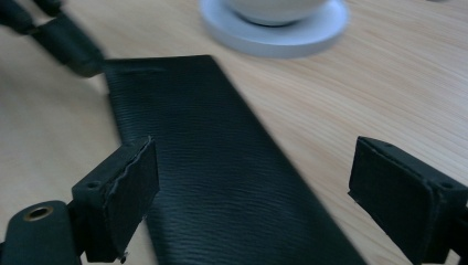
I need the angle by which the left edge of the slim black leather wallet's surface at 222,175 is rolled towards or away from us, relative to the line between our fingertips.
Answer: 3° towards us
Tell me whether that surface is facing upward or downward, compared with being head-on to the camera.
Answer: upward
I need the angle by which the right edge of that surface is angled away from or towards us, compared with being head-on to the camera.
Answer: 2° away from us
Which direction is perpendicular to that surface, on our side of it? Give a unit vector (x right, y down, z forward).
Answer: (0.07, -0.56, -0.82)
